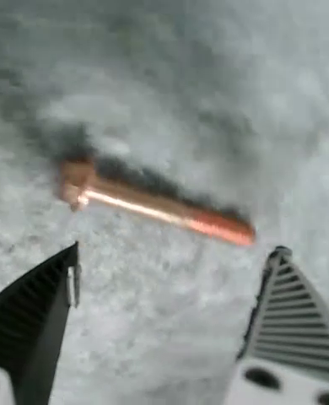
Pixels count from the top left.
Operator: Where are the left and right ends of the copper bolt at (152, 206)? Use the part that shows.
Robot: (59, 177) and (255, 237)
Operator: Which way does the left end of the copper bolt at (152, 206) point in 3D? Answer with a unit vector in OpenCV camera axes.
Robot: x=-0.90, y=-0.28, z=-0.34
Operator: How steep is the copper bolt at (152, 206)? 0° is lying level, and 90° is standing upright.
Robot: 3°
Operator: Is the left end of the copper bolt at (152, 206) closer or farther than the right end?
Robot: closer
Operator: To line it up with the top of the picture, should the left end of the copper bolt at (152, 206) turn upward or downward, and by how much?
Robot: turn it 17° downward
